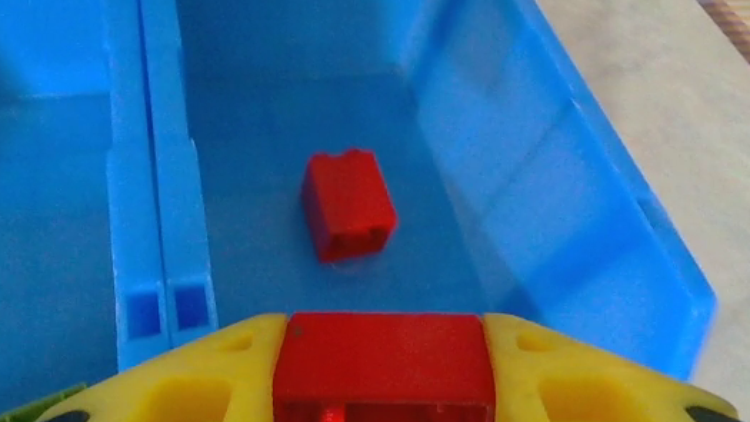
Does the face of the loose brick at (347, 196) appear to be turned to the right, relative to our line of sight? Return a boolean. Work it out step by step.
Normal (right, down, forward): [0.21, -0.44, -0.87]
Result: True

